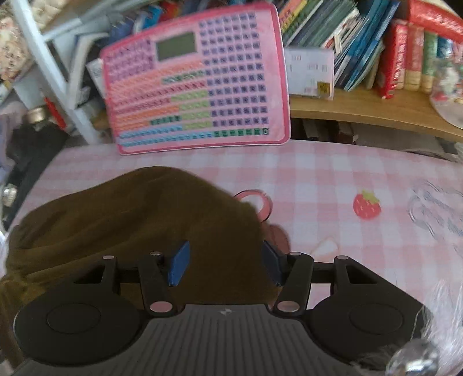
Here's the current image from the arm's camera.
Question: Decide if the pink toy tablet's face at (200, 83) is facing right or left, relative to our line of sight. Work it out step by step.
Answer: Normal (right, down, forward): (-0.23, 0.43, -0.88)
Result: left

